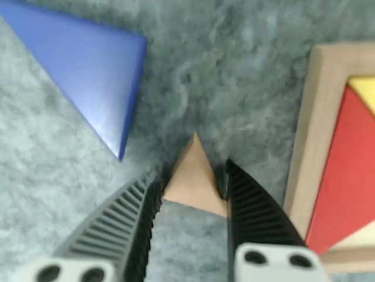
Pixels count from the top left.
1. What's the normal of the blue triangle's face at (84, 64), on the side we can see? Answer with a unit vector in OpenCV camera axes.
(-0.01, 0.48, -0.88)
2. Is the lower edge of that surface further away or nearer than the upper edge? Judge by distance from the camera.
Further away.
